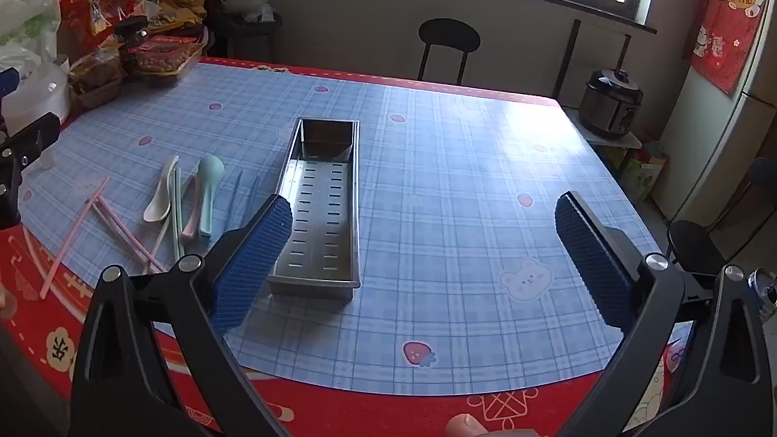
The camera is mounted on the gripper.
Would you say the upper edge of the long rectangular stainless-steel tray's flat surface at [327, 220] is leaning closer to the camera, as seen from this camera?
No.
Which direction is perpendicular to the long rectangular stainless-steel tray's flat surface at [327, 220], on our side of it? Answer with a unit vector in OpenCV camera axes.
[0.10, -0.67, -0.74]
